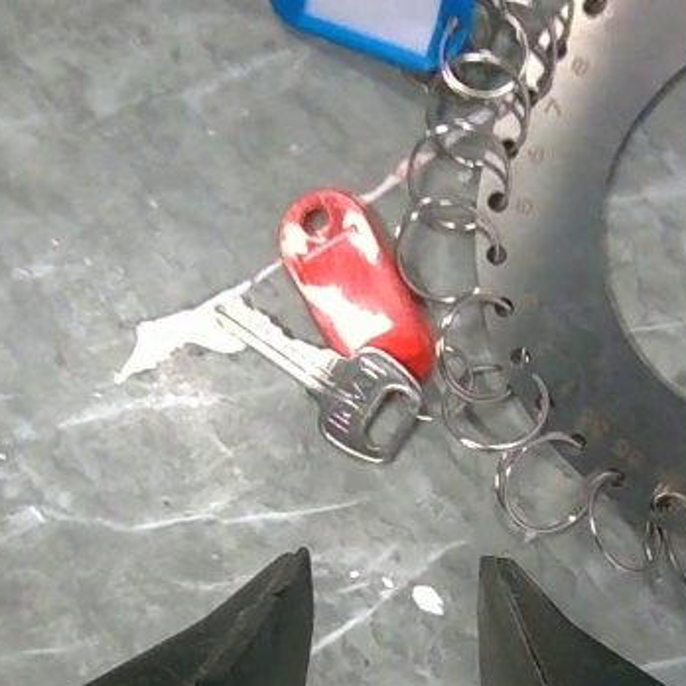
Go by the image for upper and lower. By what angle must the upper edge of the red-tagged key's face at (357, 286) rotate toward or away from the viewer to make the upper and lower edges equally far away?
turn it toward the viewer by 5°
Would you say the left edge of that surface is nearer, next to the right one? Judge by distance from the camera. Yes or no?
no
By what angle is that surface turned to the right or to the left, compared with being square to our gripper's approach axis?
left by 8°
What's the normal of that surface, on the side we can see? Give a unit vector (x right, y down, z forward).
[-0.21, -0.02, -0.98]
